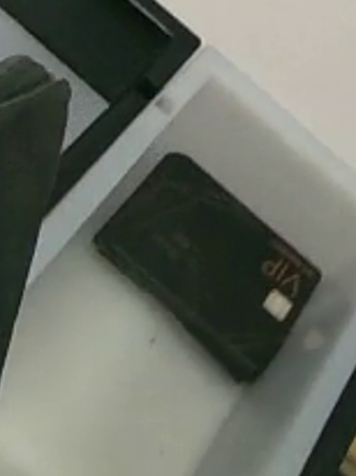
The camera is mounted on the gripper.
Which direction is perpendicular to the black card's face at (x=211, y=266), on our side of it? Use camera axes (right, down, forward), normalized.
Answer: (0.31, -0.23, -0.92)
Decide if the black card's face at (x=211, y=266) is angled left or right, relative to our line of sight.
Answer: Right.
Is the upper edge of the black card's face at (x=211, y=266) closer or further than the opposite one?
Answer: Further.
